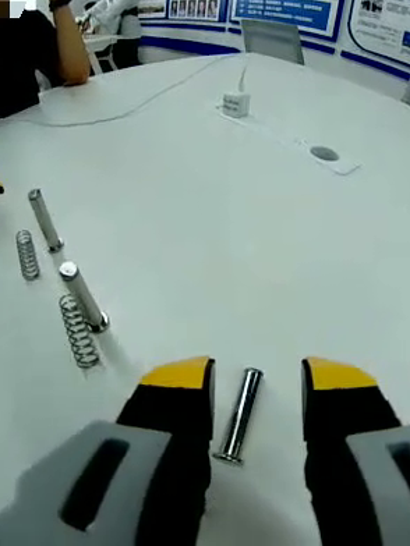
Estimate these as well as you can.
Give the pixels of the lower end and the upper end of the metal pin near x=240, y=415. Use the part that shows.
x=226, y=462 and x=254, y=368
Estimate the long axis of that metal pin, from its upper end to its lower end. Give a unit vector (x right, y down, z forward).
x=-0.36, y=0.69, z=-0.63
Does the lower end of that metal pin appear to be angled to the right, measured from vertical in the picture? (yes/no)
no
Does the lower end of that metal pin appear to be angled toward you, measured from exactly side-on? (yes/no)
yes
